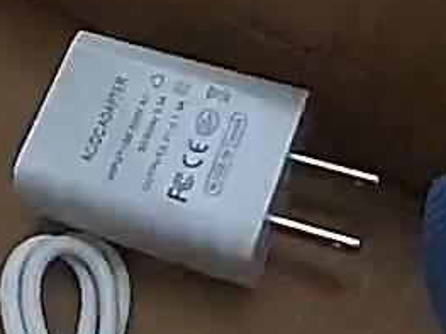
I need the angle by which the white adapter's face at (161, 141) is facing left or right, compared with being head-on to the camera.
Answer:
9 degrees left.
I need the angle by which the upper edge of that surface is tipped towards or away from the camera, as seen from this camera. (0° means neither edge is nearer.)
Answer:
21 degrees away.
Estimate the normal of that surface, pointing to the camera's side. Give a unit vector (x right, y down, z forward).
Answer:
x=-0.10, y=-0.34, z=-0.94
